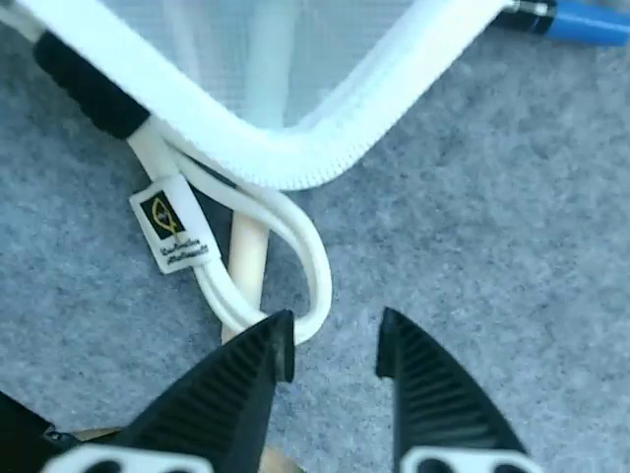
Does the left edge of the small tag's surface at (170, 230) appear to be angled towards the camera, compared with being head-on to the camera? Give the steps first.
Normal (right, down, forward): (-0.43, 0.34, -0.84)
Result: no
